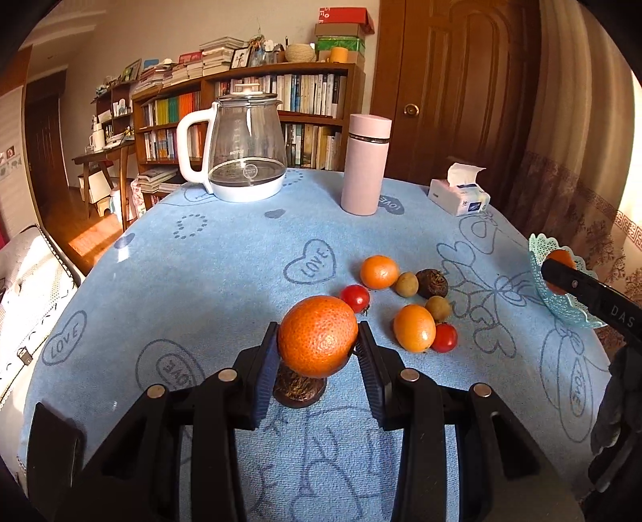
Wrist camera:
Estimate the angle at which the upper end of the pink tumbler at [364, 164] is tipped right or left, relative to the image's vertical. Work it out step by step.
Ends: upper [370, 114]; lower [357, 215]
Result: Right by 7°.
